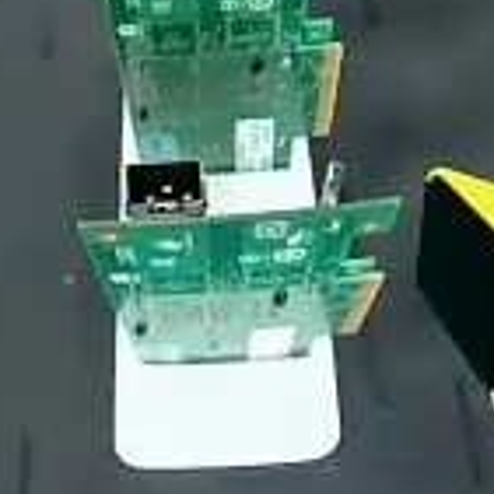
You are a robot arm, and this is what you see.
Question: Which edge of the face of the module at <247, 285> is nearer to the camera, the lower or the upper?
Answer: Upper

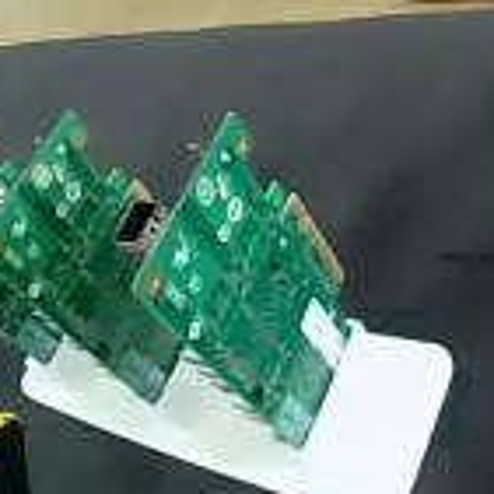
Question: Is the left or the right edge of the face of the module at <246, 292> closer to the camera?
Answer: Left

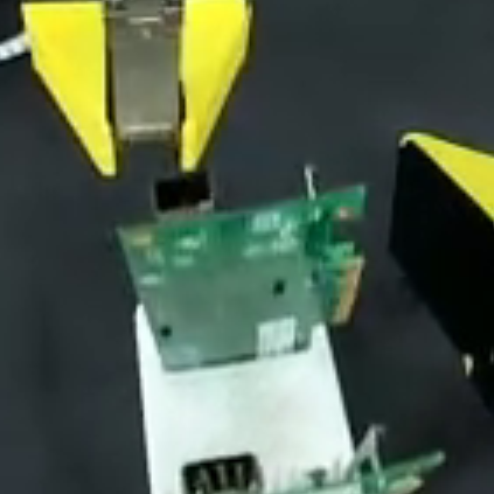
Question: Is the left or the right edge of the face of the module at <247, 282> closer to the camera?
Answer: Left

